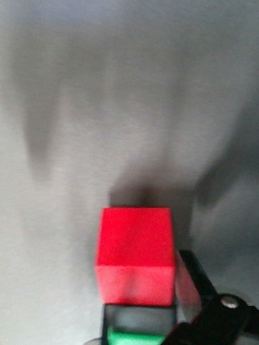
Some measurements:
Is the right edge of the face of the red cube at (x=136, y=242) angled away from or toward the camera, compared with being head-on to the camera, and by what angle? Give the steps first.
Normal (right, down, forward): x=-0.07, y=-0.74, z=-0.66
Result: toward the camera by 4°

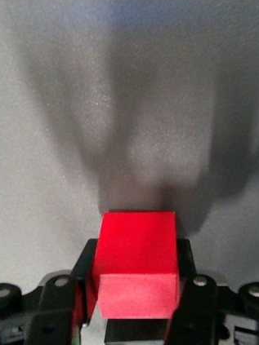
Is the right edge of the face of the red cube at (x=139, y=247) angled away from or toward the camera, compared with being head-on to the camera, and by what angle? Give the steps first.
Normal (right, down, forward): x=-0.04, y=-0.77, z=-0.64
Result: toward the camera by 1°

